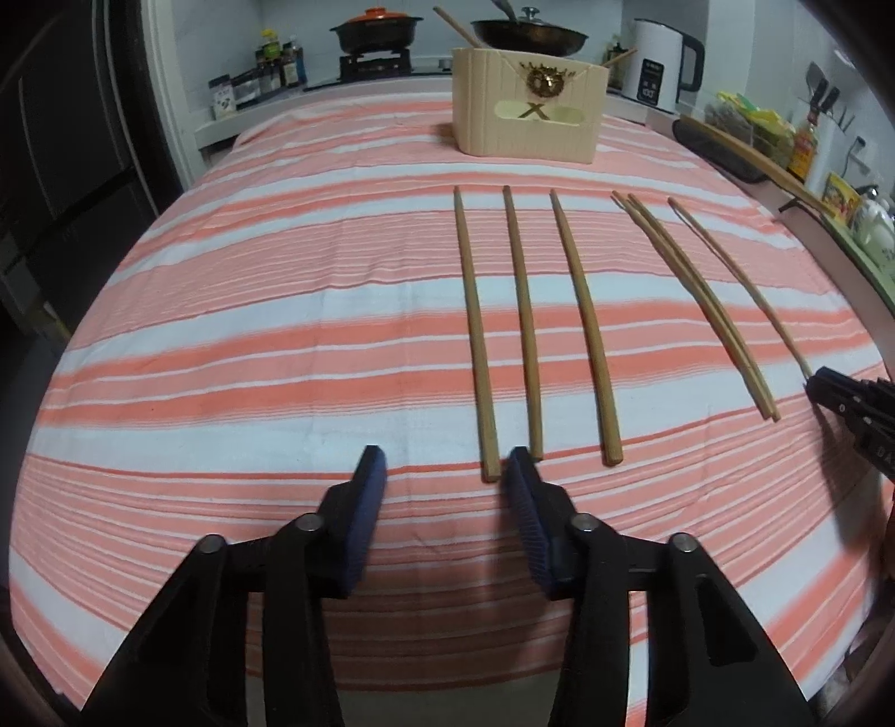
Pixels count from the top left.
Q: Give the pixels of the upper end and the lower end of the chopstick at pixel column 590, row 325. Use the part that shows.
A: column 550, row 189 and column 613, row 465
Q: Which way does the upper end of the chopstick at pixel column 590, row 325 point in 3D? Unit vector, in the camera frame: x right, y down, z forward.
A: [0.11, -0.79, 0.60]
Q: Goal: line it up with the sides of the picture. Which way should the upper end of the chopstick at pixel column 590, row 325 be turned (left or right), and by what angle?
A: Turn it 13 degrees right
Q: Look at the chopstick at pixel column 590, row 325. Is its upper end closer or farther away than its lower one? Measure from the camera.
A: Farther away
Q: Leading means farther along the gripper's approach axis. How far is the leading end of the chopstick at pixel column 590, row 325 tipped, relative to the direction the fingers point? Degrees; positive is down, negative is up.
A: -38
